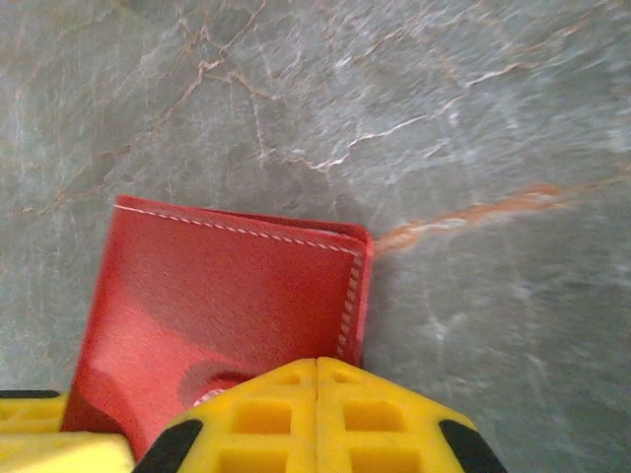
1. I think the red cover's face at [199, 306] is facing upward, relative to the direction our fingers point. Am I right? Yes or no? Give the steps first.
Normal (right, down, forward): x=-0.22, y=-0.11, z=-0.97
Fingers: x=0.01, y=-0.44, z=0.90
Result: yes
